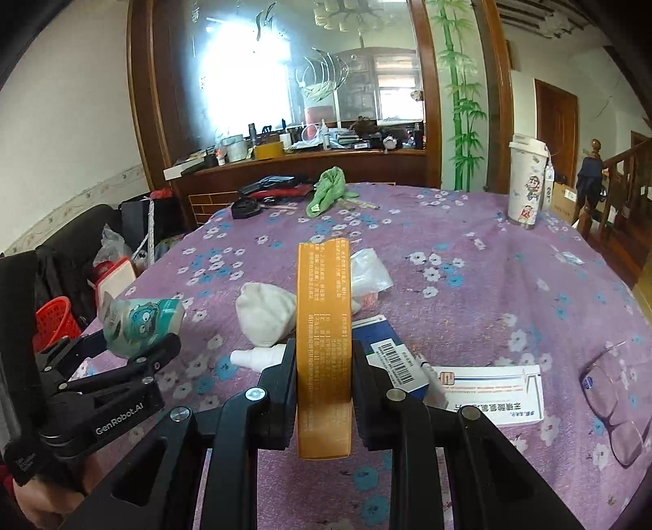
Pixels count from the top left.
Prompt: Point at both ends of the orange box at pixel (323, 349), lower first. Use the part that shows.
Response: (323, 459) and (324, 238)

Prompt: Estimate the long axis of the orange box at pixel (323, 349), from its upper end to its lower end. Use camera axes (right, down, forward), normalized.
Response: x=0.00, y=0.95, z=-0.32

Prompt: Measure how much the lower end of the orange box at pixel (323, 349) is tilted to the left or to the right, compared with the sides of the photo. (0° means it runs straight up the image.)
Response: 0°

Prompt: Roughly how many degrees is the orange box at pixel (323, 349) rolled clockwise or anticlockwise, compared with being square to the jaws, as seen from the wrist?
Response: 0°

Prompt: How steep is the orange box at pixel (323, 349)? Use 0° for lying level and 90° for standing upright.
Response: 39°

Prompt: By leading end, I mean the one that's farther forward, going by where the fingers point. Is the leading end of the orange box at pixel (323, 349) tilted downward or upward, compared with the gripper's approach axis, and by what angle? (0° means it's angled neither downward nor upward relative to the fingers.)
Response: 61° up

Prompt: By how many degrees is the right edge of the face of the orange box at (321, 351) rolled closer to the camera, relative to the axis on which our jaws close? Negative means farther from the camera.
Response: -3

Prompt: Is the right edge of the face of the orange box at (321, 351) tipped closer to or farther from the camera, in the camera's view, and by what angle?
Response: 3° farther

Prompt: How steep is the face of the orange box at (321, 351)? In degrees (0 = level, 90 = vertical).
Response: 40°

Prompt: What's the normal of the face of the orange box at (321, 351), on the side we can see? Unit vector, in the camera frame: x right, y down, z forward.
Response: x=0.07, y=-0.31, z=-0.95

